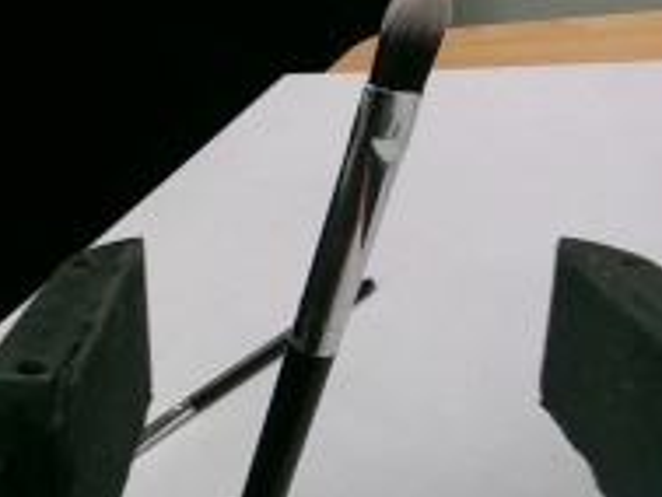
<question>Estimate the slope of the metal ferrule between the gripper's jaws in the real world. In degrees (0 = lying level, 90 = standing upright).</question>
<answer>51 deg</answer>
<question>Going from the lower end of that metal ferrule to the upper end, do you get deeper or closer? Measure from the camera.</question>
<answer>closer</answer>
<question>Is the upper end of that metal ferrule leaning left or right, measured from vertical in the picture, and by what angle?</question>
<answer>17 deg right</answer>
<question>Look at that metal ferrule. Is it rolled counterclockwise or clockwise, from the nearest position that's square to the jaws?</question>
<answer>clockwise</answer>
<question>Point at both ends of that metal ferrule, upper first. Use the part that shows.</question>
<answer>(393, 88) and (311, 354)</answer>
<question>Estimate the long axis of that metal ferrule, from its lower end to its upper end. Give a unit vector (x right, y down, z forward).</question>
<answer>x=0.26, y=-0.86, z=-0.44</answer>
